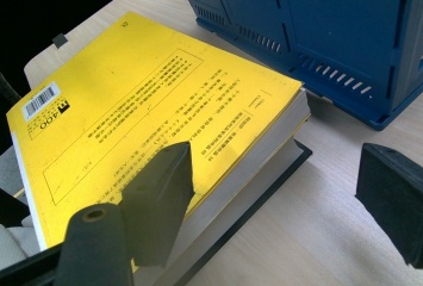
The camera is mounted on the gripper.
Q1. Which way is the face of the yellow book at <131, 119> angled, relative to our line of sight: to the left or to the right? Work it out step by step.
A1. Normal (right, down, forward): x=-0.46, y=-0.50, z=-0.73
Result: To the left.

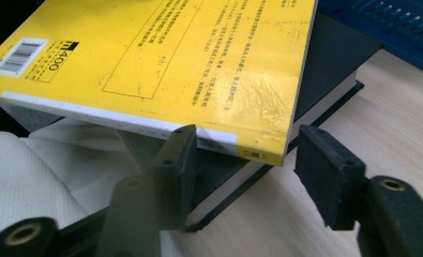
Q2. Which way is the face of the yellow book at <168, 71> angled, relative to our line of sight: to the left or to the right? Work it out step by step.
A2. Normal (right, down, forward): x=-0.24, y=-0.44, z=-0.87
Result: To the left.

